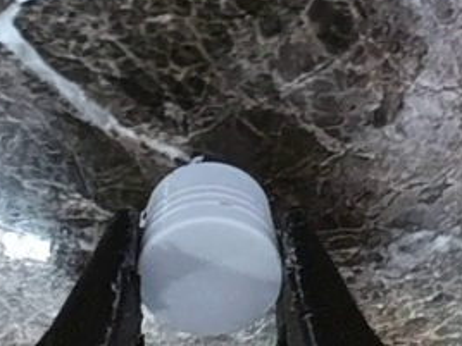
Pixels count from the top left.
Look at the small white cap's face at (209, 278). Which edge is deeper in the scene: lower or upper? lower
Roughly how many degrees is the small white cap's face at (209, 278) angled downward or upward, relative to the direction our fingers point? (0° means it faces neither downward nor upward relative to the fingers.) up by 21°
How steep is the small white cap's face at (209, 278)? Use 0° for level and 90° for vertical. 5°
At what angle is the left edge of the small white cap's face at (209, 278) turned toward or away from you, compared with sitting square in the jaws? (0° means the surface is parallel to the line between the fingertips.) toward by 1°
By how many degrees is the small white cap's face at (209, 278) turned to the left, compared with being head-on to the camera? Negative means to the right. -1
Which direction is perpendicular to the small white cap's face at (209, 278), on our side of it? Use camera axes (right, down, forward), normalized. [0.04, 0.46, -0.89]
